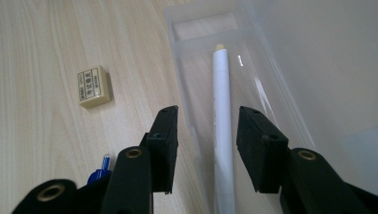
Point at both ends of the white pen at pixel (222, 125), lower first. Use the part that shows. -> (225, 213) and (220, 44)
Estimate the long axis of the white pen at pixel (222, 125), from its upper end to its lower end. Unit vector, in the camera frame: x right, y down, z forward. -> (-0.03, 0.93, -0.37)
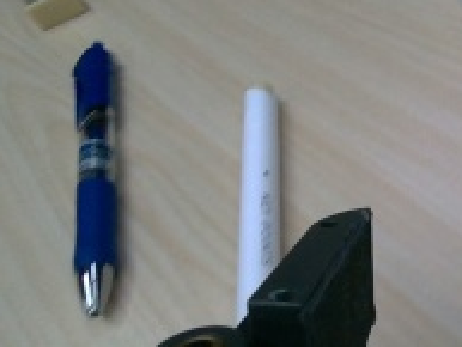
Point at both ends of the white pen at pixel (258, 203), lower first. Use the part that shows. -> (254, 321) and (262, 87)
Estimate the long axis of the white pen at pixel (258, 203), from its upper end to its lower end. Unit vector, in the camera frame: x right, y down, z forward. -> (-0.06, 0.76, -0.64)
